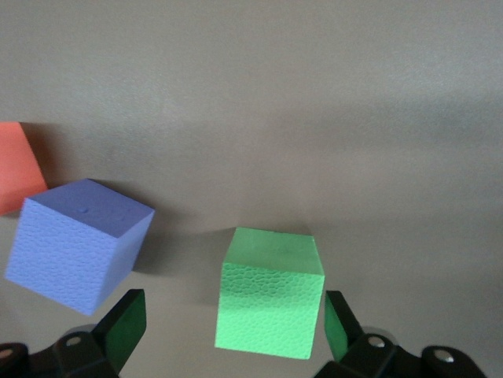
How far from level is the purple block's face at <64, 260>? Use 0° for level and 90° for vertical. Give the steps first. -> Normal (right, down, forward): (-0.07, 0.21, -0.97)
Up: (-0.08, 0.23, -0.97)
Result: 1°.
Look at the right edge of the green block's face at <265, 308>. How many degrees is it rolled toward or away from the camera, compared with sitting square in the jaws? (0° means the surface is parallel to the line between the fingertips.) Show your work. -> Normal (right, down, forward): (-0.07, 0.21, -0.97)
Line between the fingertips: (1.00, -0.02, -0.01)
Result: 4° toward.
